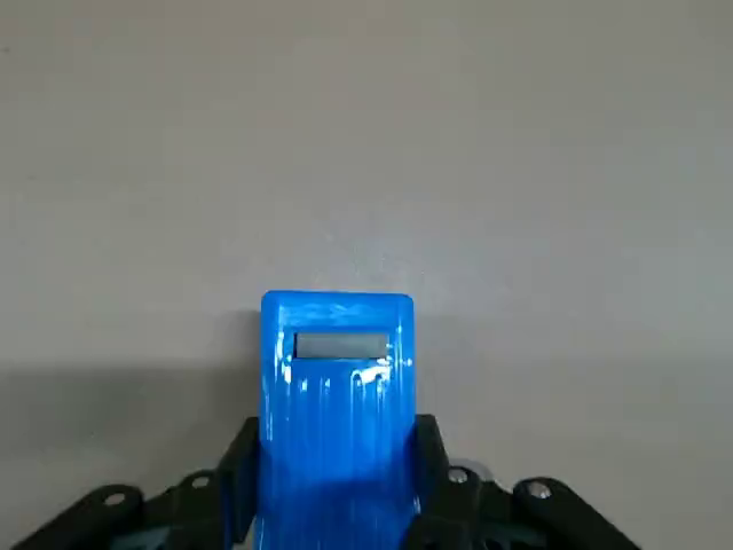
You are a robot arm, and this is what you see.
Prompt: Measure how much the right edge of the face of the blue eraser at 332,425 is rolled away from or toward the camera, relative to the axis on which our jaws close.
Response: 7° away.

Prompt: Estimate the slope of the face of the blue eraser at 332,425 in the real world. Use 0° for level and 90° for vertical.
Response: 4°.

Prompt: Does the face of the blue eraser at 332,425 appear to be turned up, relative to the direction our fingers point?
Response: Yep.

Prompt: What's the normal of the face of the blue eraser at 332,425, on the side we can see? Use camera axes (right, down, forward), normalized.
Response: [0.12, -0.11, -0.99]

